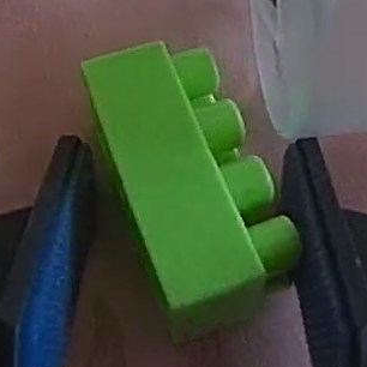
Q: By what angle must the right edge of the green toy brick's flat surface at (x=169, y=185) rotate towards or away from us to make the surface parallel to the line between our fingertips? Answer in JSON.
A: {"turn": "away", "degrees": 4}
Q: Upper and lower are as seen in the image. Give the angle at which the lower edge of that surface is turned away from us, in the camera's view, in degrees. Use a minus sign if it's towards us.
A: -22
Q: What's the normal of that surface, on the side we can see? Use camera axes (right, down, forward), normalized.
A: [-0.07, -0.37, -0.93]
